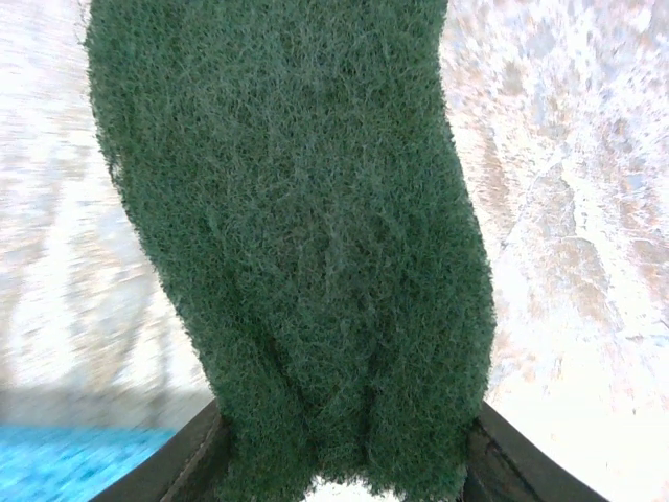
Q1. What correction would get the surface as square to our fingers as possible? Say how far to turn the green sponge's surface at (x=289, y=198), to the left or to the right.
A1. turn it to the right by 1°

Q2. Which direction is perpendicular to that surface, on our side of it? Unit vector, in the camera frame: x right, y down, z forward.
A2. x=-0.04, y=0.11, z=-0.99

